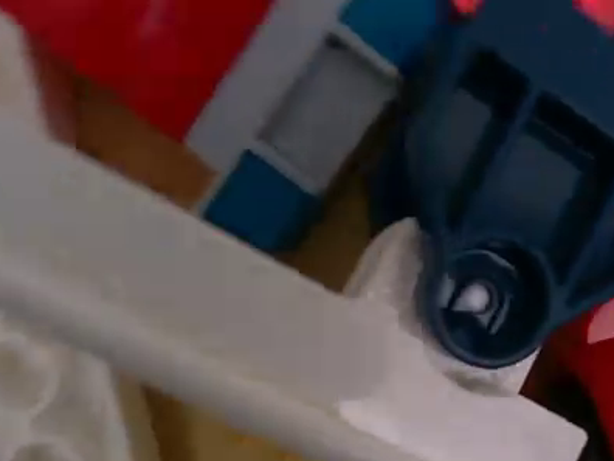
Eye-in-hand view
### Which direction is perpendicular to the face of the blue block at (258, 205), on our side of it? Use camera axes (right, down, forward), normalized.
x=0.11, y=-0.02, z=-0.99

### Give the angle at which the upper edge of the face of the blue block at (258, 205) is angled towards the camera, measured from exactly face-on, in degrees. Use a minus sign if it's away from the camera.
-3

